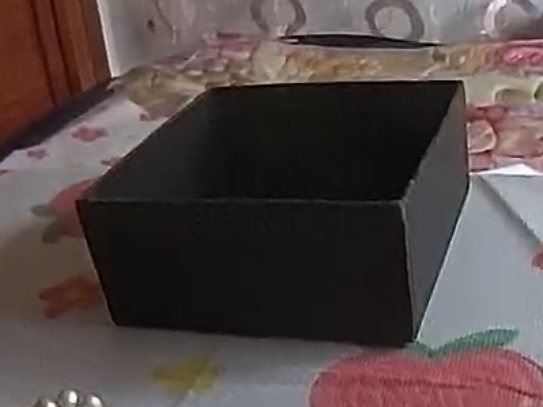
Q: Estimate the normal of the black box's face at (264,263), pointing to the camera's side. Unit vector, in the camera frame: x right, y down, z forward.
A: [-0.34, 0.45, -0.83]
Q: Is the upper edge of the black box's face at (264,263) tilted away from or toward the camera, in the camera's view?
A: toward
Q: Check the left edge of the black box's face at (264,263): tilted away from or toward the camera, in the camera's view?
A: away
